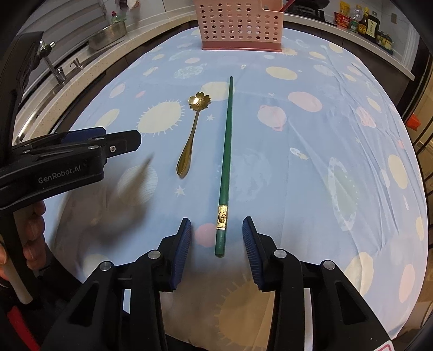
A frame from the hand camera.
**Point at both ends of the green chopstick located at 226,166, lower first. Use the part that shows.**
219,257 and 231,76

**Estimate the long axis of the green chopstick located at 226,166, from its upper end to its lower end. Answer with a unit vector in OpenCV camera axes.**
x=-0.09, y=0.88, z=-0.47

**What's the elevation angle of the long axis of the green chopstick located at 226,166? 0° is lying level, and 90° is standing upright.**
1°

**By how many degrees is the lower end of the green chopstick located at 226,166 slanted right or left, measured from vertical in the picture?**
4° left

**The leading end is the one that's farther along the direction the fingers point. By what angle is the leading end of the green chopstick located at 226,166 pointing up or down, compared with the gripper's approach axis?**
49° up

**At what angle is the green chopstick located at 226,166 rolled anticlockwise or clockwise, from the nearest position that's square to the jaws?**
6° clockwise

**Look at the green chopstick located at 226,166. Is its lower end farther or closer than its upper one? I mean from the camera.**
closer

